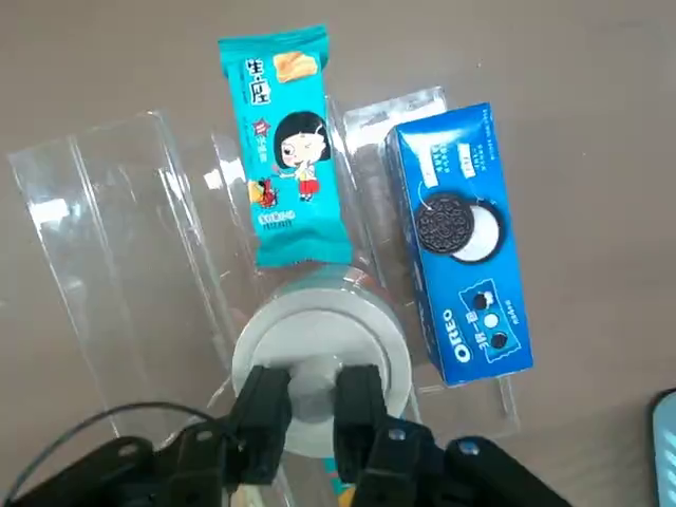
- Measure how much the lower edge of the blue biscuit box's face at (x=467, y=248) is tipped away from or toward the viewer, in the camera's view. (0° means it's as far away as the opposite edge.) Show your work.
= Normal (right, down, forward): (-0.03, 0.13, -0.99)
Result: 7 degrees away
